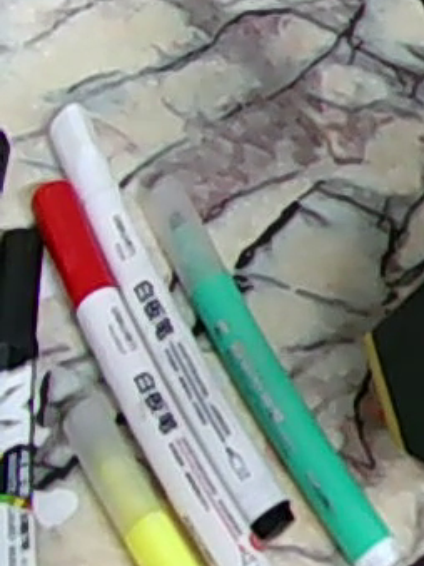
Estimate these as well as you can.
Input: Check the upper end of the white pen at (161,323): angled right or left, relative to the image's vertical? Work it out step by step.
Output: Ends: upper (64,107); lower (281,531)
Result: left
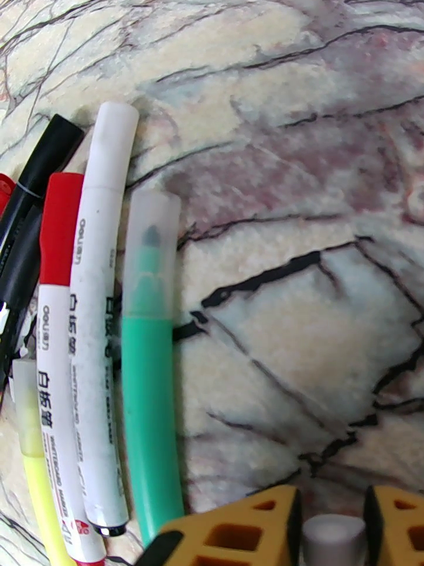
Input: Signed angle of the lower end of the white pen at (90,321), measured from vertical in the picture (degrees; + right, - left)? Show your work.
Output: Ends: lower (113,536); upper (123,103)
Result: -1
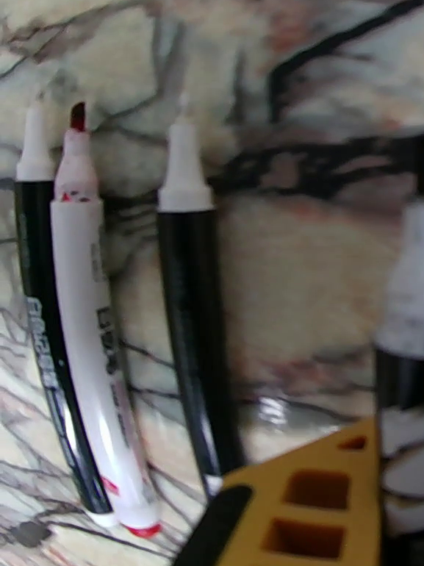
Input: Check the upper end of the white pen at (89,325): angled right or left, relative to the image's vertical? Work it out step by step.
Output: Ends: upper (79,103); lower (149,536)
Result: left
